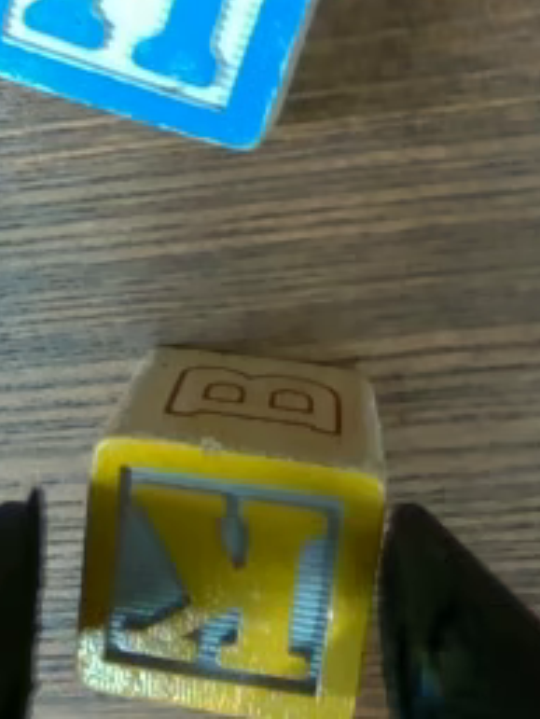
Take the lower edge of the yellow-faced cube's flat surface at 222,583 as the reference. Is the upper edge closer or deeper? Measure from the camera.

closer

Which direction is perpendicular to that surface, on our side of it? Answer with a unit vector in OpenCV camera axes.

[-0.04, 0.30, -0.95]

